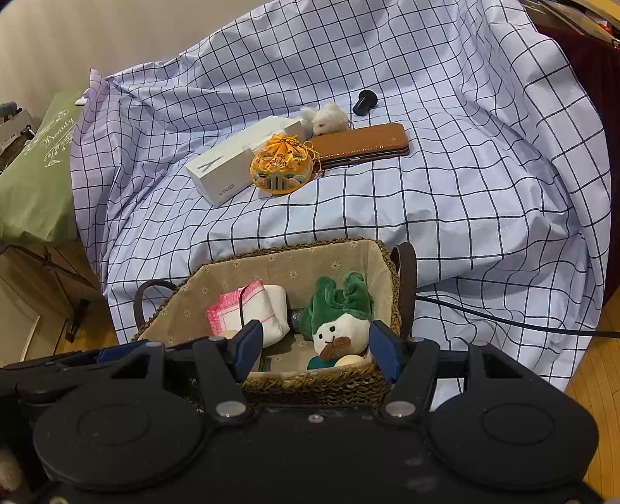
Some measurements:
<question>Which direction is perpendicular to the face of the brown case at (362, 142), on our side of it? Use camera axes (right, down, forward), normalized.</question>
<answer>x=-0.29, y=-0.62, z=-0.73</answer>
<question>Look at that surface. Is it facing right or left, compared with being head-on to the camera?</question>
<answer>left</answer>
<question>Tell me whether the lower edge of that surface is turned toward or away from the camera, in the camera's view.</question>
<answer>toward the camera</answer>
